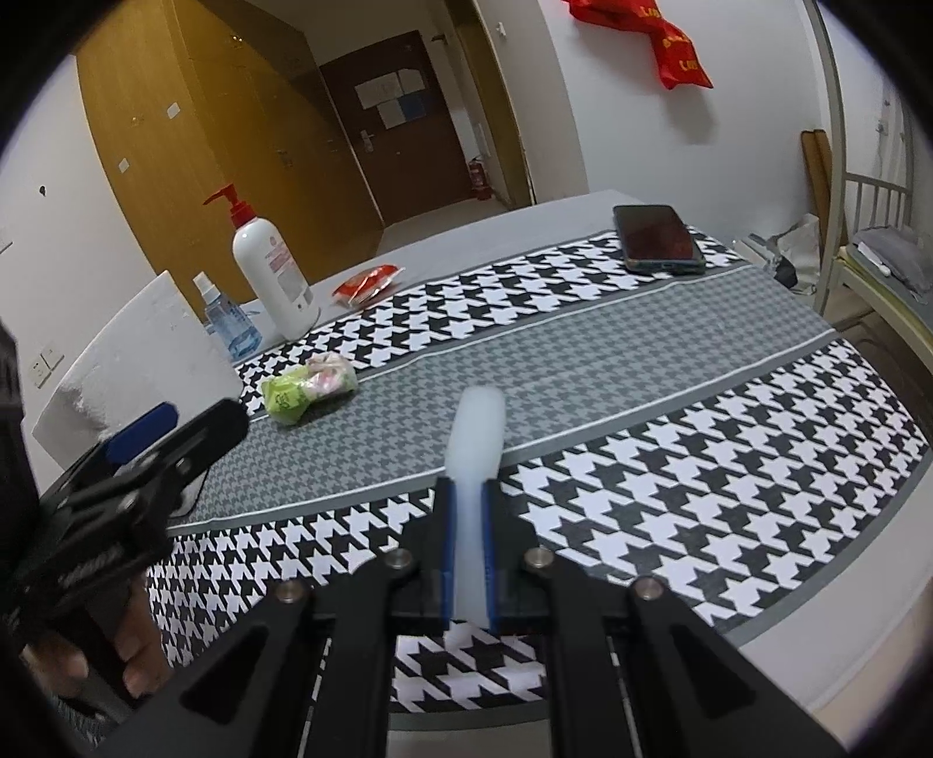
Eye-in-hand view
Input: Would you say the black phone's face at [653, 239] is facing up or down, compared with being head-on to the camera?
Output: Up.
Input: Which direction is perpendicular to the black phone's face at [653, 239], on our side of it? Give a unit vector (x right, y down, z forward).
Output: [-0.29, -0.69, -0.66]
